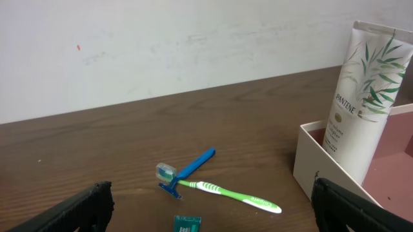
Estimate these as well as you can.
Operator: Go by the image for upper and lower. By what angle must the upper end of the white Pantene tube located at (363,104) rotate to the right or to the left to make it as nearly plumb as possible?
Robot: 0 degrees.
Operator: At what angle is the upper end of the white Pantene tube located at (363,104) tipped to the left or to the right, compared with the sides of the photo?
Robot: 17 degrees right.
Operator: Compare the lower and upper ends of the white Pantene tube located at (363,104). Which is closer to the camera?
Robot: Upper.
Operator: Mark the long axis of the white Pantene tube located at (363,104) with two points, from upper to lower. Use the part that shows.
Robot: (389,19) and (341,177)
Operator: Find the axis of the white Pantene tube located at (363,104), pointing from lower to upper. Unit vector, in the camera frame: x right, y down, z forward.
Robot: (0.01, -0.93, -0.37)
